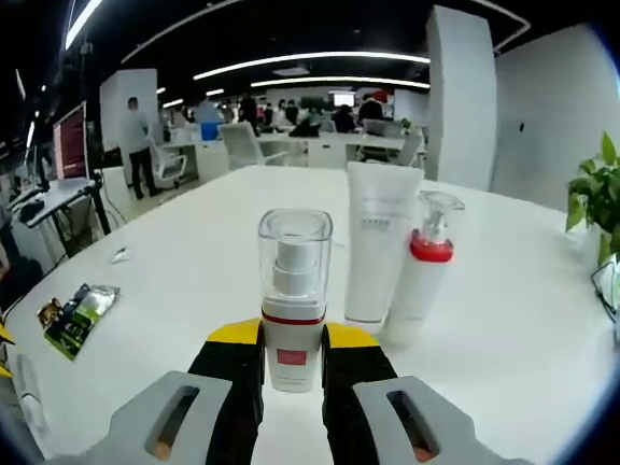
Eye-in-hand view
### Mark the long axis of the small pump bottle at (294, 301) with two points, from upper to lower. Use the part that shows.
(298, 209) and (290, 391)

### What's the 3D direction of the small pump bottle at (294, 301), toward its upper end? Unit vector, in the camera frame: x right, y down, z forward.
(0.05, -0.95, -0.29)

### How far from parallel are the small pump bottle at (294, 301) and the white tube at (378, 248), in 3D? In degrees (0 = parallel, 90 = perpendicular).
6 degrees

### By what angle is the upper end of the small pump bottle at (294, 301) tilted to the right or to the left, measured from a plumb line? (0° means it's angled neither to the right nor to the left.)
Right by 3 degrees

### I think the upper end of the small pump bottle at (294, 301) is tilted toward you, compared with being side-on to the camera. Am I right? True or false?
True

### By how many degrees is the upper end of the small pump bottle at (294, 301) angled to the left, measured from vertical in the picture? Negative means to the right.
-2

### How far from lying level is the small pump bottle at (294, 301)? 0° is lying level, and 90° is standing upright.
78 degrees

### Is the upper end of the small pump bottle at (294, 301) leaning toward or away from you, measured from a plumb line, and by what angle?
Away by 12 degrees

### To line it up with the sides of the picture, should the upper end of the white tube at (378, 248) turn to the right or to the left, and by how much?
Turn it left by 7 degrees

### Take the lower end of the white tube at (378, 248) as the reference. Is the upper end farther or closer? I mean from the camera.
Closer

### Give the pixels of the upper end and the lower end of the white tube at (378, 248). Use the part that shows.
(384, 164) and (363, 330)

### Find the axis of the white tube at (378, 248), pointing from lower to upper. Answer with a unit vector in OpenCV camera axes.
(-0.01, -0.92, -0.38)

